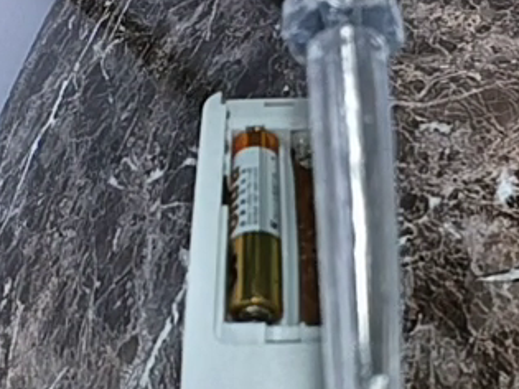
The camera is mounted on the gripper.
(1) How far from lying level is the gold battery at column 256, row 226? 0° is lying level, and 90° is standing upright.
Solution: 0 degrees
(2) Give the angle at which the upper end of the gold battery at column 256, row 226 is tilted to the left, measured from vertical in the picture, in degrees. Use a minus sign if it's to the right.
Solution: 1
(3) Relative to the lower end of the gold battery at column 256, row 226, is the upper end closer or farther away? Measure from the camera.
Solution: farther away
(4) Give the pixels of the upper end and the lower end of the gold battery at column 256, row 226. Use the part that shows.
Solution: column 254, row 129 and column 258, row 322
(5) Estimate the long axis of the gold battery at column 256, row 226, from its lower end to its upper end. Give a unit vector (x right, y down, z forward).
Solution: x=-0.02, y=-0.81, z=0.59
